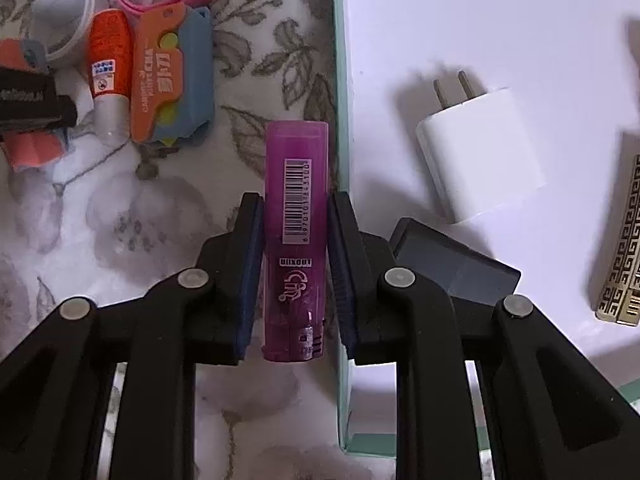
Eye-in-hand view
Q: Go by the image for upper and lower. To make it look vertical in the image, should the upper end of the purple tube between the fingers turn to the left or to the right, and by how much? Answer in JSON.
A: {"turn": "left", "degrees": 2}
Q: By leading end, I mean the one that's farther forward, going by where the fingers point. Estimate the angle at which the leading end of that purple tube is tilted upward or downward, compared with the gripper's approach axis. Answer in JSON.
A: {"direction": "up", "degrees": 63}
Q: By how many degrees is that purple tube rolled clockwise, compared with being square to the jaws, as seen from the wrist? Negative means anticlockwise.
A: 1
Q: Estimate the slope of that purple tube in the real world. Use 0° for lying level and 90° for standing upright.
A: 6 degrees.
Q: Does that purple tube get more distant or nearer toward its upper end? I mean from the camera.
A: Nearer.
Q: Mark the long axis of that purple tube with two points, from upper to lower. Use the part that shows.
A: (298, 121) and (291, 361)
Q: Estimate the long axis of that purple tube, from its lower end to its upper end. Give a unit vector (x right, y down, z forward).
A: (0.02, -0.99, -0.14)
